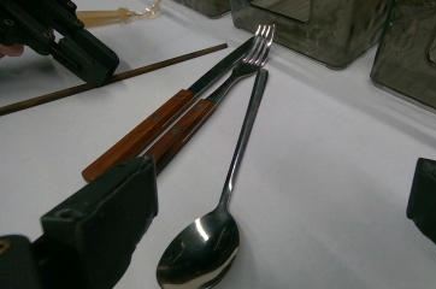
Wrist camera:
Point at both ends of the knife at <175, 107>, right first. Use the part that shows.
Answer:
<254, 39> and <87, 181>
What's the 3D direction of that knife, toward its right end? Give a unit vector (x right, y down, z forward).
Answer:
x=0.58, y=-0.65, z=0.48
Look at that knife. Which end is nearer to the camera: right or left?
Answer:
left
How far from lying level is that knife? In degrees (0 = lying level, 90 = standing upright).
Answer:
3°
